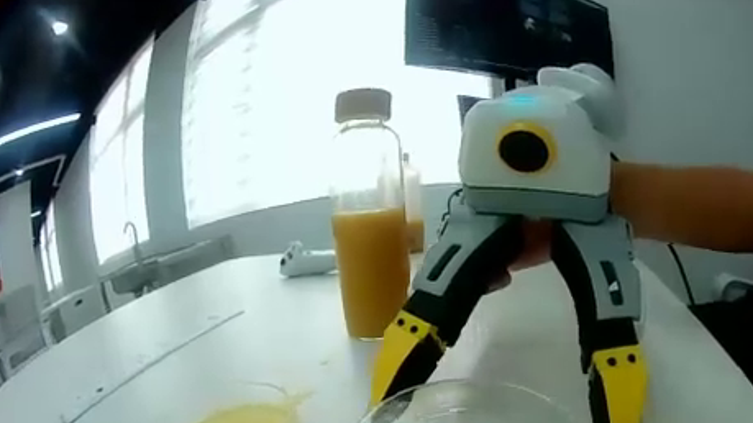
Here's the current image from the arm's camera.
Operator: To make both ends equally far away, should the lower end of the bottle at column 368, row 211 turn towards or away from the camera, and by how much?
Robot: 0°
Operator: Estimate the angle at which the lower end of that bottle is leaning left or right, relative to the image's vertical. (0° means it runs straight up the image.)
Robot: Right by 4°
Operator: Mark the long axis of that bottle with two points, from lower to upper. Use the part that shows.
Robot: column 381, row 337 and column 363, row 87
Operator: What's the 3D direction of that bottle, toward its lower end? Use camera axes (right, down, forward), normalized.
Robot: [0.09, 1.00, 0.00]
